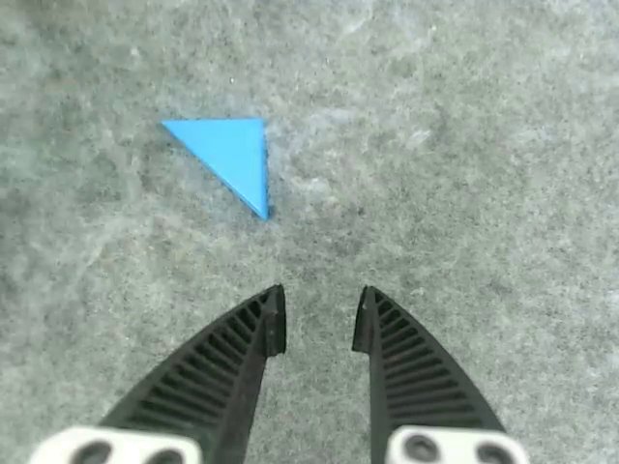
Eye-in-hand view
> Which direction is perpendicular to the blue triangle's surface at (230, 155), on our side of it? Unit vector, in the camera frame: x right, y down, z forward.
[0.01, 0.06, -1.00]
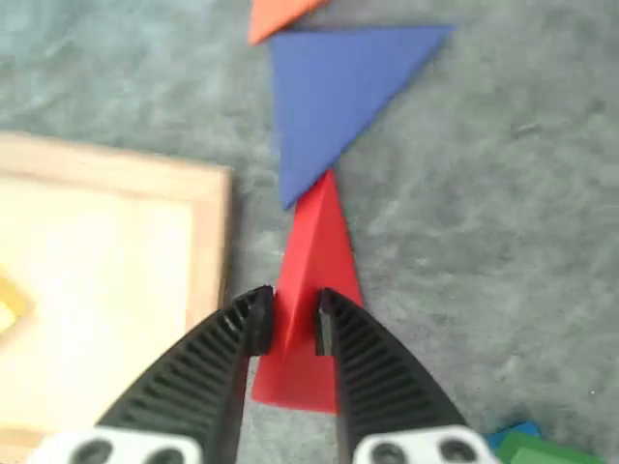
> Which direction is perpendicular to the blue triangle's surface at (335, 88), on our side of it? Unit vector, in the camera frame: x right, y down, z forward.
[-0.09, 0.25, -0.96]
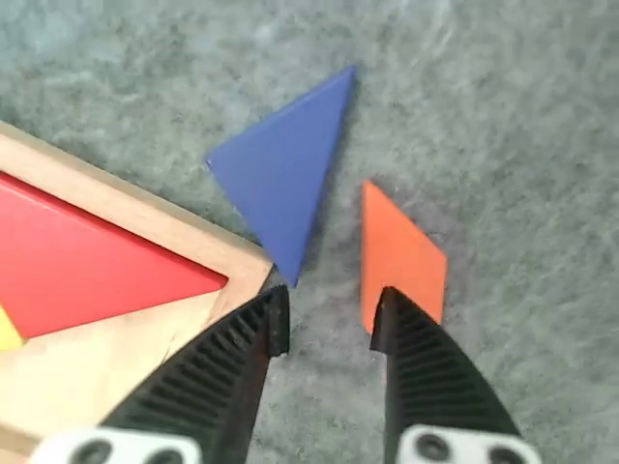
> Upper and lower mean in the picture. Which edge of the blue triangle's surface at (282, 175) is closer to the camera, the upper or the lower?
upper
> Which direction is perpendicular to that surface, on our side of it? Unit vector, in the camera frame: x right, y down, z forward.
[0.01, 0.30, -0.95]
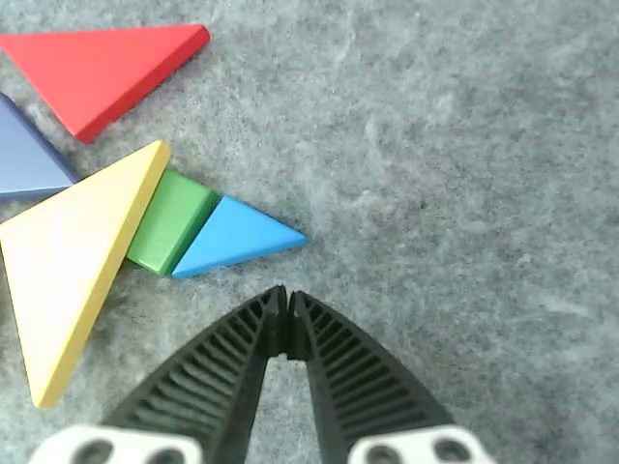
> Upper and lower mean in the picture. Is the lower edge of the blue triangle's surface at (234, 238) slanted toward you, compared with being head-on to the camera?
yes
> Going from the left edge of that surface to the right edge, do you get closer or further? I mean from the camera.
closer
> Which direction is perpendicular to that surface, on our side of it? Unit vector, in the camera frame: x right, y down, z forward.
[-0.15, -0.27, -0.95]
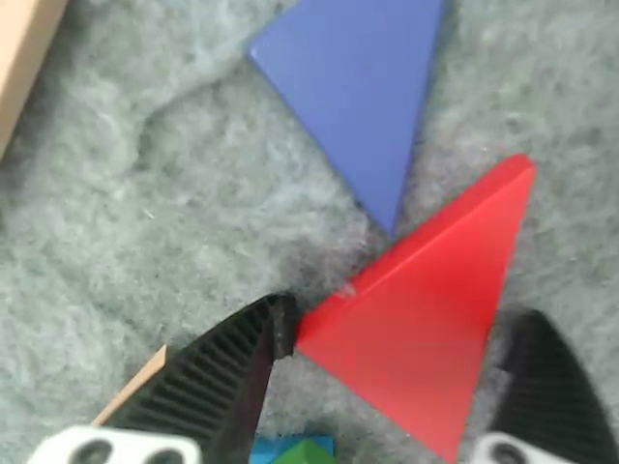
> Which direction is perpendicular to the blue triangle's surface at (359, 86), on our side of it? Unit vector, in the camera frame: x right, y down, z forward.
[-0.07, 0.42, -0.90]
